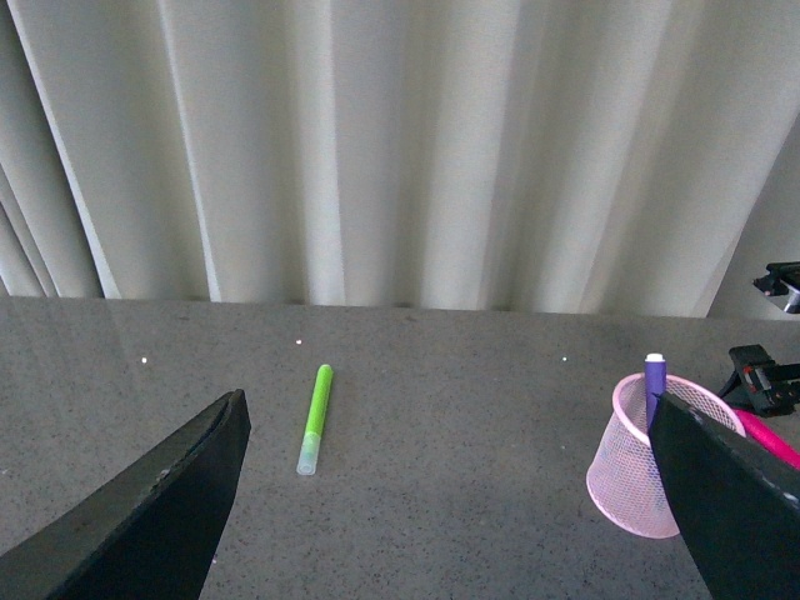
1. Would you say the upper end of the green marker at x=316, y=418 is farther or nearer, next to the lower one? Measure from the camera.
Farther
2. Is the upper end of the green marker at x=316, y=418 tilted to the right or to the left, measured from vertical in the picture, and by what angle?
Right by 11°
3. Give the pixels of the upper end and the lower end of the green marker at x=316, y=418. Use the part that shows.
x=326, y=364 and x=304, y=475
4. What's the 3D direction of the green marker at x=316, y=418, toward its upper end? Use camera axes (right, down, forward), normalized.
[0.01, -0.56, 0.83]
